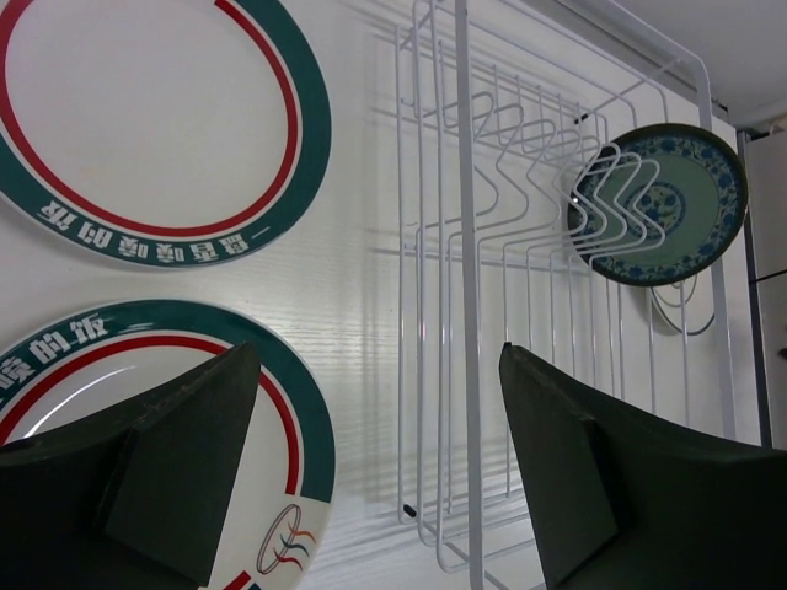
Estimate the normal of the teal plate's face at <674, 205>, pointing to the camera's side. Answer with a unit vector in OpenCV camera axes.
[-0.65, 0.15, -0.75]
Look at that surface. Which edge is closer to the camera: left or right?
The right edge.
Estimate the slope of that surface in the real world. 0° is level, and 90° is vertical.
76°.
